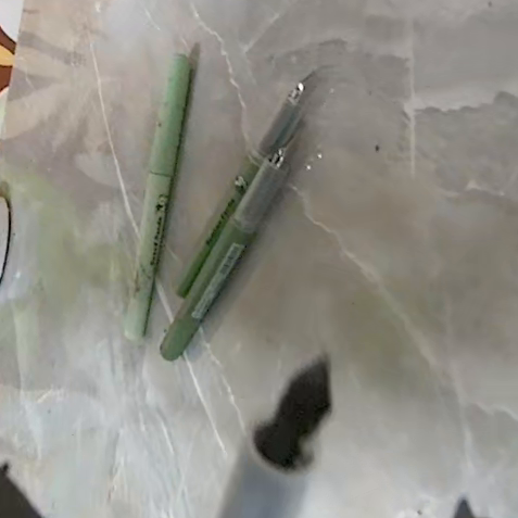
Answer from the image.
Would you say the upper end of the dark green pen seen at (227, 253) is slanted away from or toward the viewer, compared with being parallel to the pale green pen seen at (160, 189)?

toward

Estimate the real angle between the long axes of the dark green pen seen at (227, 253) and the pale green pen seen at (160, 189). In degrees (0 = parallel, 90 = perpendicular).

32 degrees

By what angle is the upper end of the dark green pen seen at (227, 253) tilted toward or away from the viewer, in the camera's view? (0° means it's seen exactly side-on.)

toward by 33 degrees

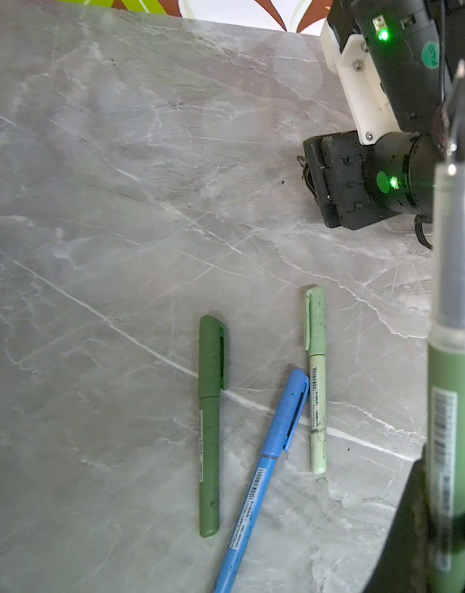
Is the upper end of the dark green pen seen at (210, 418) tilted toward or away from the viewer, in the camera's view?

away

